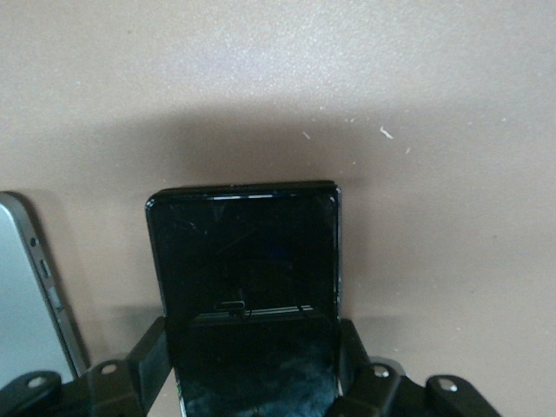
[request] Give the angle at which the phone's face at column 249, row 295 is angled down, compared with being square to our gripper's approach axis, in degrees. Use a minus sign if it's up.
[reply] 8
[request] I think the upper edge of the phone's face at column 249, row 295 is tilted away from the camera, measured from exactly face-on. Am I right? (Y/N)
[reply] N
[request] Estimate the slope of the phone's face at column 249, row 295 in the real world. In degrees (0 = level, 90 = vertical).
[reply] 3 degrees.
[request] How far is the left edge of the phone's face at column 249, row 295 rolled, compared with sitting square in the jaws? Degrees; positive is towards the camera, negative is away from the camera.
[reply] -1
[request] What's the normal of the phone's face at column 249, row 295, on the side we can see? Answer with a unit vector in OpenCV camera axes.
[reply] [-0.01, 0.25, -0.97]
